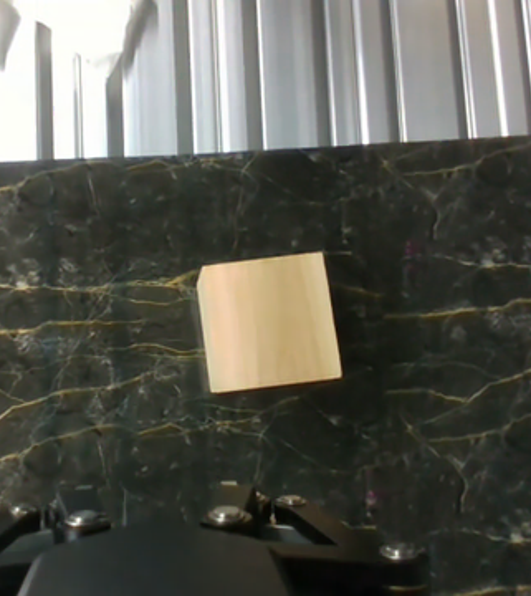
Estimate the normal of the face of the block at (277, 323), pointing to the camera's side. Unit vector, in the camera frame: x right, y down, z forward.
x=0.08, y=-0.11, z=-0.99
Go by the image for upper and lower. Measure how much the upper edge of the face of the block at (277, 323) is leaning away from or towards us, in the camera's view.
Away by 4°.
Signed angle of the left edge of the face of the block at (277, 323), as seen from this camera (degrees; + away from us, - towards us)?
-6
